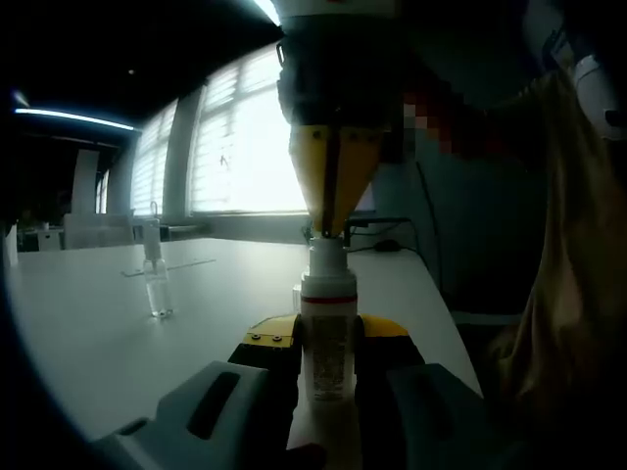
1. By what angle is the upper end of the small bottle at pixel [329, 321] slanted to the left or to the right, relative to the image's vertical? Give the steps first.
Ends: upper [331, 238]; lower [326, 403]
Result: right by 2 deg
